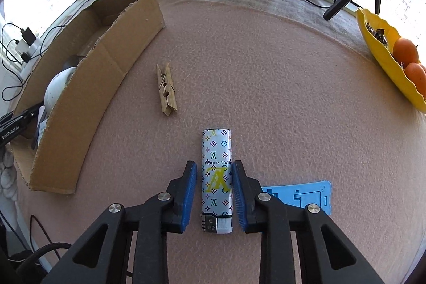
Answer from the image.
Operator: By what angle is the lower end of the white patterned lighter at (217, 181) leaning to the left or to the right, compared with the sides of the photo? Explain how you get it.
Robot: Ends: lower (216, 233); upper (217, 128)
Result: left by 1 deg
